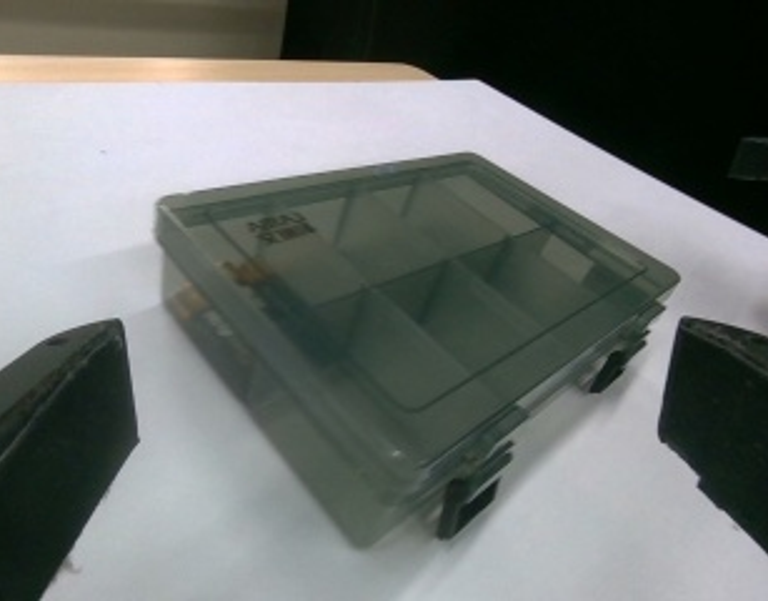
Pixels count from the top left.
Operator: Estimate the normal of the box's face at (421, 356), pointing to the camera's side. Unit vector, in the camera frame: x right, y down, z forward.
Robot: x=0.26, y=-0.80, z=-0.54
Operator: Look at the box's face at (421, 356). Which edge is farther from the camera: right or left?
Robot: Right
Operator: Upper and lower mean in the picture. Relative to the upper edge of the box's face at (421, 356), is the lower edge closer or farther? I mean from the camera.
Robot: Closer
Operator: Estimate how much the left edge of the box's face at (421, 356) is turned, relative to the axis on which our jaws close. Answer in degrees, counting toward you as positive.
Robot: 13
